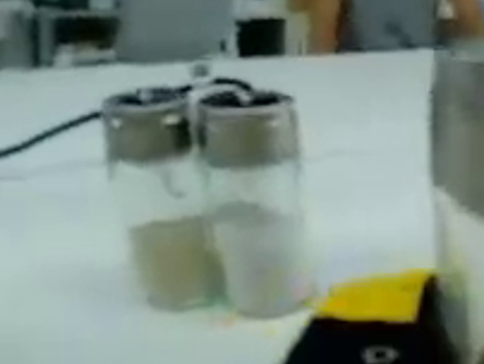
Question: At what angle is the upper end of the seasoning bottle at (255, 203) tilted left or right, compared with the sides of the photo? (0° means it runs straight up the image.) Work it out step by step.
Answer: Ends: upper (243, 88); lower (277, 315)
Result: 9 degrees left

